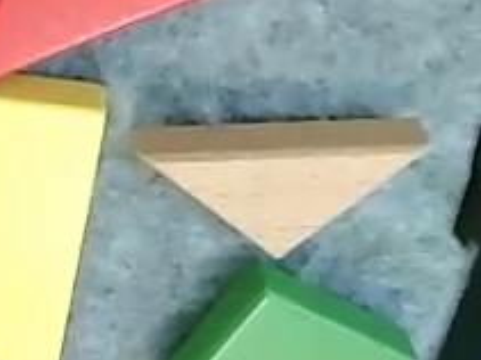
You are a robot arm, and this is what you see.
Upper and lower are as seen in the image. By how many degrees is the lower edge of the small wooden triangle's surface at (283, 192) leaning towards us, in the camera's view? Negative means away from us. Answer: -42
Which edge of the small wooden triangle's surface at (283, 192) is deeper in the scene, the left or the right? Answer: The right edge.
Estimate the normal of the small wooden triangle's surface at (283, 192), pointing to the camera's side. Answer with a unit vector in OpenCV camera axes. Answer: [0.17, 0.65, -0.74]
